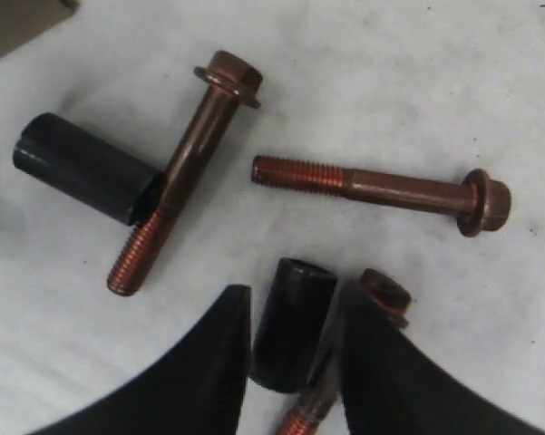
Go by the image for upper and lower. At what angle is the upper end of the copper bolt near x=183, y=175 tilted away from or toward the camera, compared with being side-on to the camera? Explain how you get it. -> Ends: upper x=242, y=59; lower x=120, y=295
Axis, lower to upper (right, down, forward): [0.47, -0.88, -0.12]
Result: 8 degrees toward the camera
